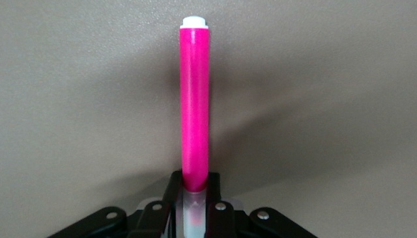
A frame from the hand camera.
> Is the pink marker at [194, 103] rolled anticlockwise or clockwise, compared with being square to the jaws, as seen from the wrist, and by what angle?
2° clockwise
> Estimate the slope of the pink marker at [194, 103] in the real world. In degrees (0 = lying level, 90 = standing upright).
3°
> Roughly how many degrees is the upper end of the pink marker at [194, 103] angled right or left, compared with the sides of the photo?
0°
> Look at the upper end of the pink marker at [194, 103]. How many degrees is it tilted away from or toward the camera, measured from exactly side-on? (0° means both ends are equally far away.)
18° toward
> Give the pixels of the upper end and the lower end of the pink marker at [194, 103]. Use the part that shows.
[194, 16] and [194, 192]
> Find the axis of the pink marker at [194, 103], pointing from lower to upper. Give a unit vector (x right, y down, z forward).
x=0.01, y=-0.94, z=-0.34
